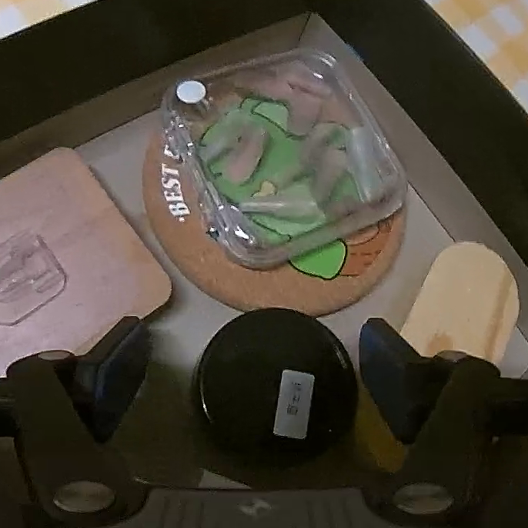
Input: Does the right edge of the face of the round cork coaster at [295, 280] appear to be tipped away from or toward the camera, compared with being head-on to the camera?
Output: Away
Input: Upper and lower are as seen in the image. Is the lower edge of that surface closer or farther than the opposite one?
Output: Closer
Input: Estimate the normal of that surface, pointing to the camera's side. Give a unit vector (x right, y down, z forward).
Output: [0.27, -0.25, -0.93]
